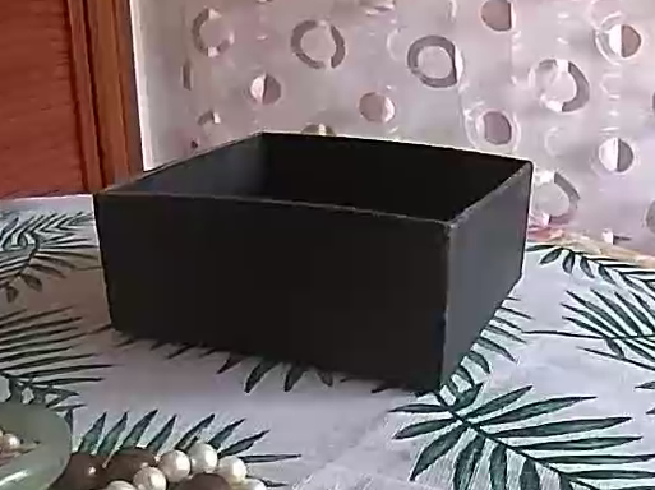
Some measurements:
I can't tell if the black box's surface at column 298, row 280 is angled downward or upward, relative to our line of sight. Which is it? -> down
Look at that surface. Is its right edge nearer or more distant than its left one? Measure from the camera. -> nearer
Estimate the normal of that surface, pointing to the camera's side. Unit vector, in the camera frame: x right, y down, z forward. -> x=-0.40, y=0.30, z=-0.87
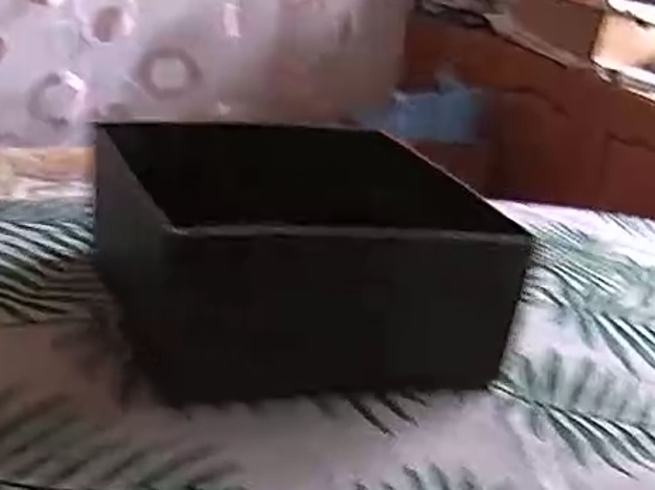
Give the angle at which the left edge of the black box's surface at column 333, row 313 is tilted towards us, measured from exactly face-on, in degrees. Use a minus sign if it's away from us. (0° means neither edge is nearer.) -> 25
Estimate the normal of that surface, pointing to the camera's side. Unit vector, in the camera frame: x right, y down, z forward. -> x=0.37, y=0.41, z=-0.83
